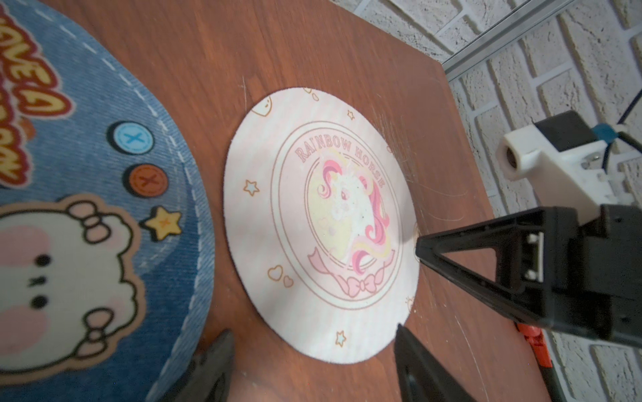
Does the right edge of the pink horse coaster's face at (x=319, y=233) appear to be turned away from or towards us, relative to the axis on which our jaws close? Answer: away from us
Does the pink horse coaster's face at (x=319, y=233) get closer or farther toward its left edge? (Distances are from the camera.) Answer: closer
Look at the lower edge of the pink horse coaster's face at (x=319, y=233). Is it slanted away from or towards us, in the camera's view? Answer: towards us
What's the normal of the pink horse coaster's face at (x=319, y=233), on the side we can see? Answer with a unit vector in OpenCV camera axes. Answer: x=0.61, y=-0.27, z=-0.75
